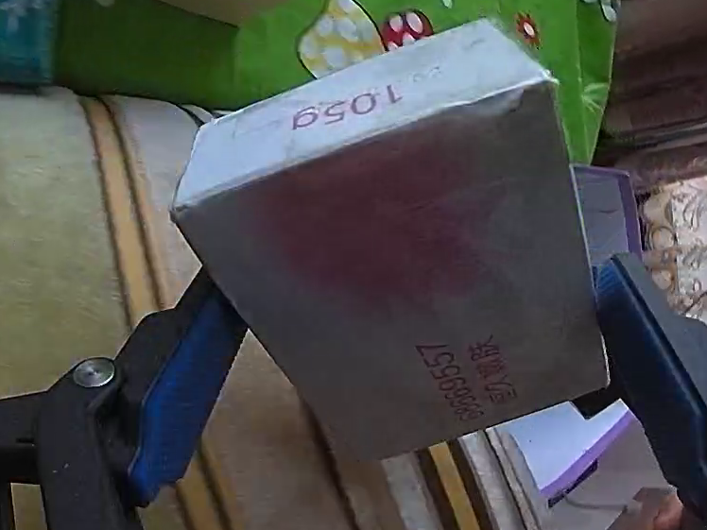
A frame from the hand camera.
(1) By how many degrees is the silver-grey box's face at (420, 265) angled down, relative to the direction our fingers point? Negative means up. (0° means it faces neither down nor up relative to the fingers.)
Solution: 6
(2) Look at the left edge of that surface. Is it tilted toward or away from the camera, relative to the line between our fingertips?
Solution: Toward
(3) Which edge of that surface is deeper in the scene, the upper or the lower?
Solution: Lower
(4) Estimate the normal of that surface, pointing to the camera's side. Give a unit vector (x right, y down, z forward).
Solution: [0.06, 0.60, -0.80]
